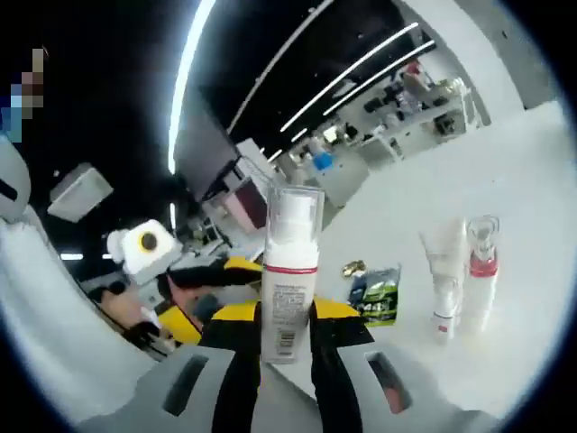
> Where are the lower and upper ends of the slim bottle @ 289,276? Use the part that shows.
280,363 and 296,186
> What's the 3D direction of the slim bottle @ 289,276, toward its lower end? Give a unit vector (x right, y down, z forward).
[-0.08, 0.99, 0.13]
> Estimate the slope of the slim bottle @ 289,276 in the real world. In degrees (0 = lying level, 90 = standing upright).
51°
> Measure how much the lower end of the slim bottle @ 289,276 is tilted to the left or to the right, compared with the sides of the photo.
5° to the left
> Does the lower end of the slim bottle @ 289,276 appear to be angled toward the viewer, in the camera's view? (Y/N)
N
